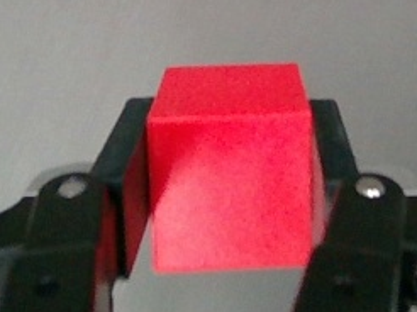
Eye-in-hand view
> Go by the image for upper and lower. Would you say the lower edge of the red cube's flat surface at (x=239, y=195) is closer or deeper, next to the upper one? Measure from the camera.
deeper
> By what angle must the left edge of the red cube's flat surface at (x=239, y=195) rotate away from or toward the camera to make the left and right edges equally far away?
turn it toward the camera by 7 degrees
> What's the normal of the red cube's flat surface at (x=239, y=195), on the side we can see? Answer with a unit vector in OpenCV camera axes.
(-0.15, 0.40, -0.90)
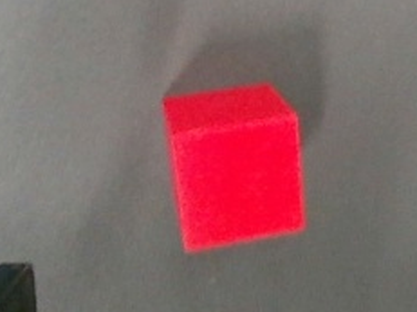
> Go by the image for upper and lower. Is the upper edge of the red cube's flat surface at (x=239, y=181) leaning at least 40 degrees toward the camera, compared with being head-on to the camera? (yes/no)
no
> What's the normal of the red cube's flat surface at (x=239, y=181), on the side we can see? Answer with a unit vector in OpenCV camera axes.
(0.14, 0.35, -0.92)
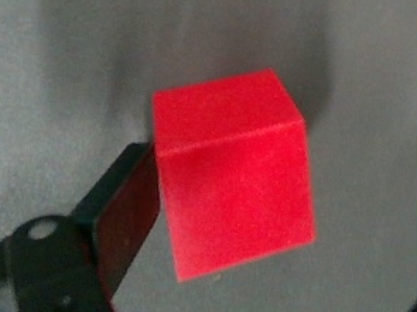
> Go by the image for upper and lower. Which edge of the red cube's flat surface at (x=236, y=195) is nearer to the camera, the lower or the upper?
upper
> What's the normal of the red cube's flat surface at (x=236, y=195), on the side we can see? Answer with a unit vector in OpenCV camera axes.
(0.13, 0.45, -0.88)
